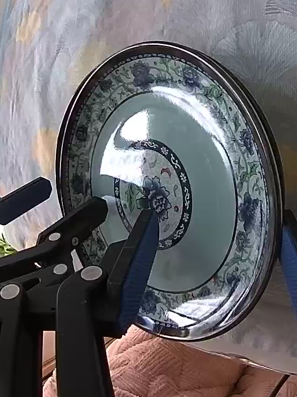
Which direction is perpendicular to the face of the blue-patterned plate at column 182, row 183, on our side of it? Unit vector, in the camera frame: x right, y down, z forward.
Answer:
x=-0.60, y=0.23, z=-0.76
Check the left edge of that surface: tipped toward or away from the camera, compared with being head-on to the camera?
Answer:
away
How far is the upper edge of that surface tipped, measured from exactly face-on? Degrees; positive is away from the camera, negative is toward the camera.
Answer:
-13
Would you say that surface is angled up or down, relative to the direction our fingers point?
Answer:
up
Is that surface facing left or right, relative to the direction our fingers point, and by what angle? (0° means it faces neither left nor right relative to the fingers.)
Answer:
25 deg left
